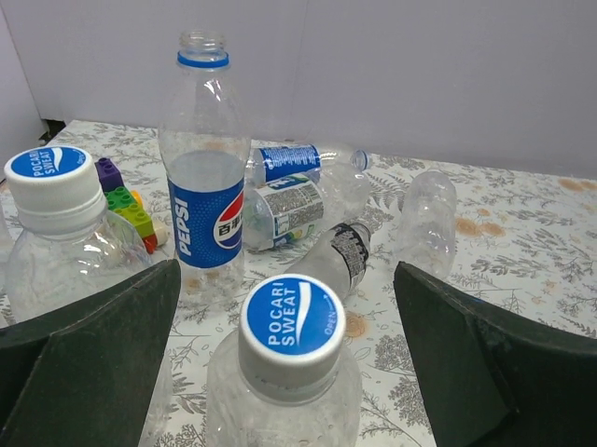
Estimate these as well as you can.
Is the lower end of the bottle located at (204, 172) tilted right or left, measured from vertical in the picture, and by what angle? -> 1° right
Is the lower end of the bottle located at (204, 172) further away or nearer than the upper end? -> further away
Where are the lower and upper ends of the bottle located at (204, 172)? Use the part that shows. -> (208, 300) and (201, 31)
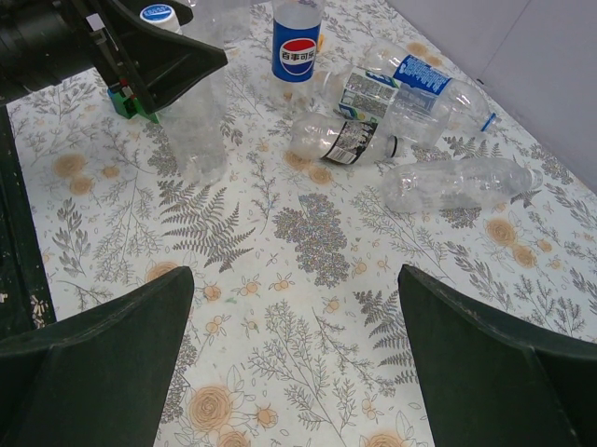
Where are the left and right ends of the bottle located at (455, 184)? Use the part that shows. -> (381, 193) and (542, 175)
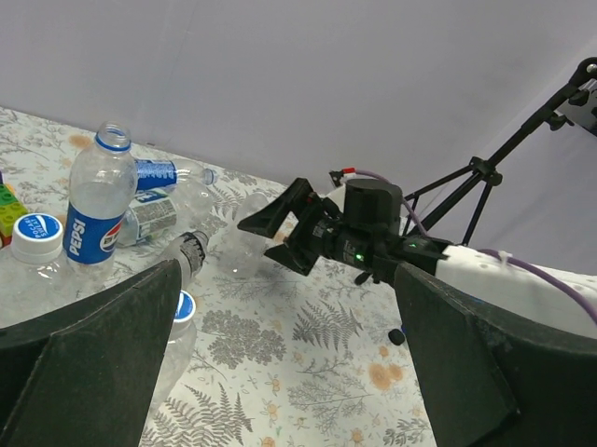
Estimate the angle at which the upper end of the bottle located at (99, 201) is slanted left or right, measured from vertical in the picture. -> 14° right
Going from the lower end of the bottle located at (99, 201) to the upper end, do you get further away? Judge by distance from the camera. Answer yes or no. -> no
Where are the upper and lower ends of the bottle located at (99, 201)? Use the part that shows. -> (118, 124) and (79, 279)
